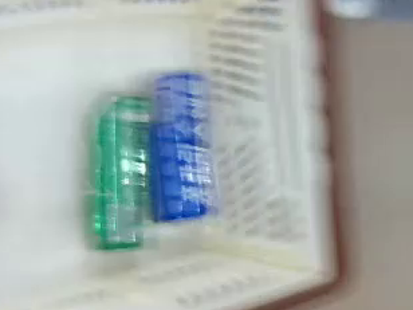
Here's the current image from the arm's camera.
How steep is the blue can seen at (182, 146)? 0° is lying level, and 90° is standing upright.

5 deg.

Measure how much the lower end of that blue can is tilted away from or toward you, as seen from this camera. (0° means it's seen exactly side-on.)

Toward by 6 deg.

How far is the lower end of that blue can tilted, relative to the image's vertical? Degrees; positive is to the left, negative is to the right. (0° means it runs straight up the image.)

-3

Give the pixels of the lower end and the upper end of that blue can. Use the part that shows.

(187, 219) and (180, 73)

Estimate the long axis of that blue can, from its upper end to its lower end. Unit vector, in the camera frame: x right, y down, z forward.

(0.06, 0.99, -0.09)

